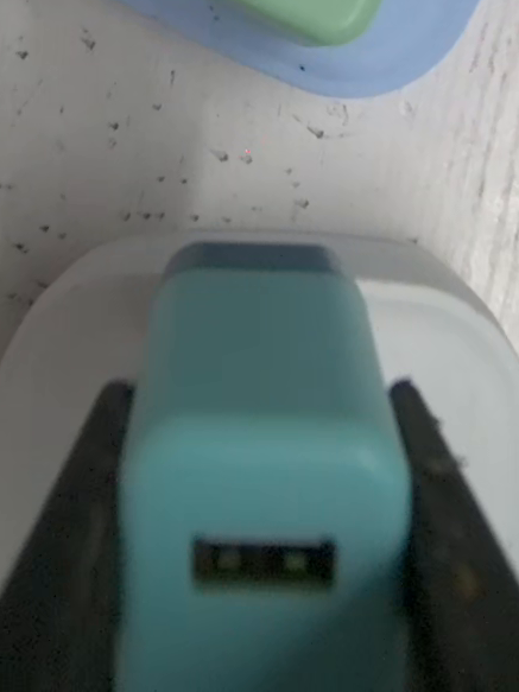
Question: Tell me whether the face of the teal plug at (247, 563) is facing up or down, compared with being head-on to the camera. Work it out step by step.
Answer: Normal (right, down, forward): (0.01, 0.43, -0.90)
Result: Down

